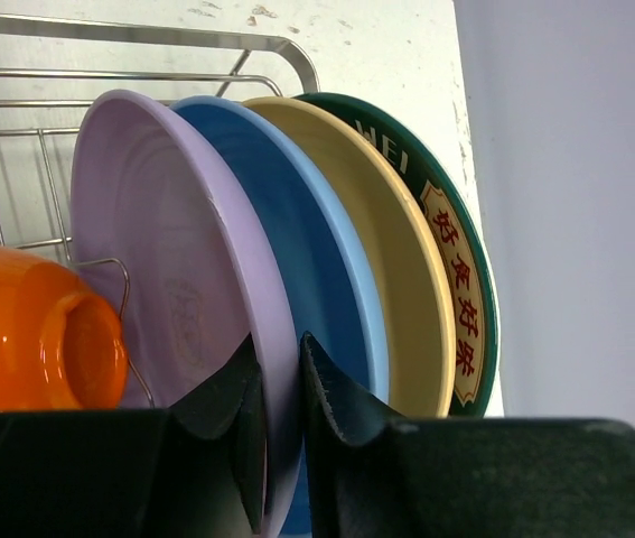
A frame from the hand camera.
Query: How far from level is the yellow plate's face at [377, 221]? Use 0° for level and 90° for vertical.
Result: 75°
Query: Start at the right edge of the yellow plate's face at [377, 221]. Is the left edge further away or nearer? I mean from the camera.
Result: Further away
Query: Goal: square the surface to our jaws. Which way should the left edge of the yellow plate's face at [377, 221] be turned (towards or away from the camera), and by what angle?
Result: Turn it towards the camera by 44°
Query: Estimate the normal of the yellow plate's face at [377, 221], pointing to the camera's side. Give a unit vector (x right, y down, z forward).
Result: [-0.64, 0.17, -0.75]
